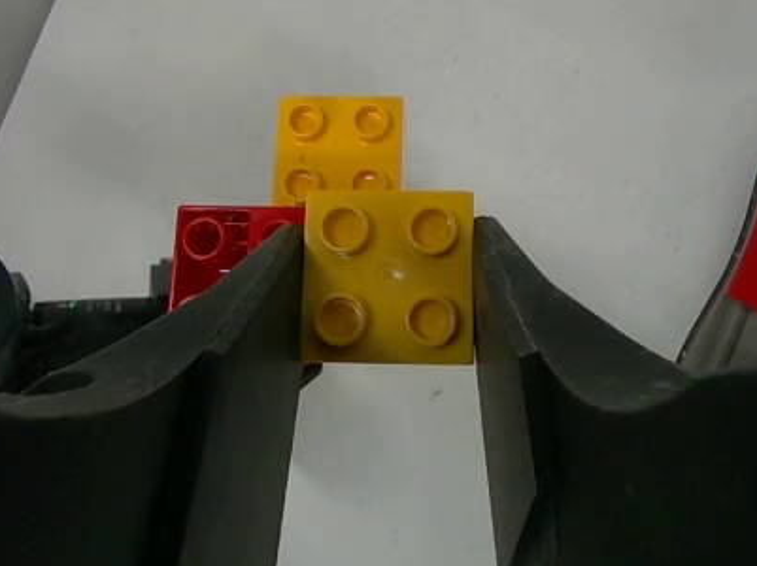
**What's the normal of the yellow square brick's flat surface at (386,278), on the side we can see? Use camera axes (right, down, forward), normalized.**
[-0.08, -0.06, -0.99]

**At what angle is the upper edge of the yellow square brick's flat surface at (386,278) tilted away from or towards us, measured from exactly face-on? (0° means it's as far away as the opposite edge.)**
4° away

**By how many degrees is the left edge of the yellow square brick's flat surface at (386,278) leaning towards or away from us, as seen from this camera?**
4° away

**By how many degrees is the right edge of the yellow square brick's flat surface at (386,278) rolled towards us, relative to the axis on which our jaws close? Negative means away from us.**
1

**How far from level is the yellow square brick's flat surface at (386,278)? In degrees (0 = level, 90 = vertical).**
30°

